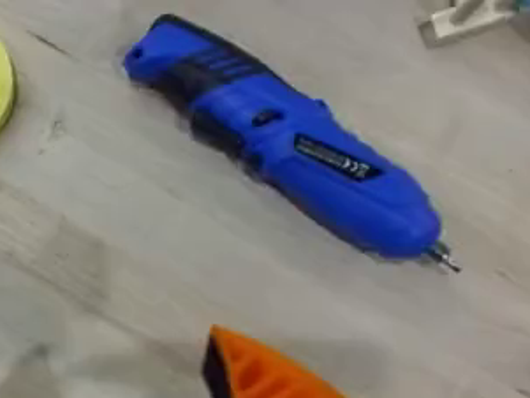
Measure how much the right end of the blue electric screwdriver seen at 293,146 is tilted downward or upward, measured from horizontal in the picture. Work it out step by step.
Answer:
Ends: right 458,270; left 142,31
Result: Down by 37 degrees.
